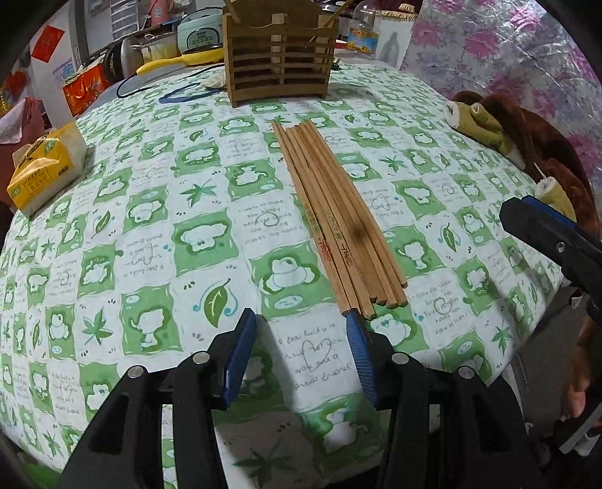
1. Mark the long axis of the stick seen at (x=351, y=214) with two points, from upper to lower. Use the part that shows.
(x=302, y=124) and (x=392, y=308)
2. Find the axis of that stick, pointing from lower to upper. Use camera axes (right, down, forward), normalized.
x=-0.26, y=-0.83, z=0.50
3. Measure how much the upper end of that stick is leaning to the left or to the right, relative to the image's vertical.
26° to the left
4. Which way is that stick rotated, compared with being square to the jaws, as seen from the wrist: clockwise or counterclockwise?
counterclockwise
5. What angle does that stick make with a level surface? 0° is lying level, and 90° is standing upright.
0°
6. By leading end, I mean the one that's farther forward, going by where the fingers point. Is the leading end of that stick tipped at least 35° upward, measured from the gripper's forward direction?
yes
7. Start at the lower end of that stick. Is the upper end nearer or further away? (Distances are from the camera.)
further away
